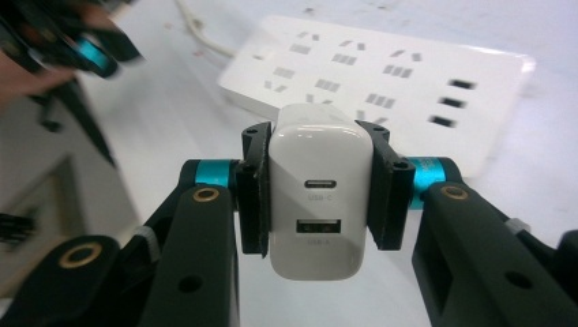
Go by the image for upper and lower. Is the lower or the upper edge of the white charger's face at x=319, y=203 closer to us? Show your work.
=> Normal (right, down, forward): x=-0.04, y=0.28, z=-0.96
Result: The upper edge
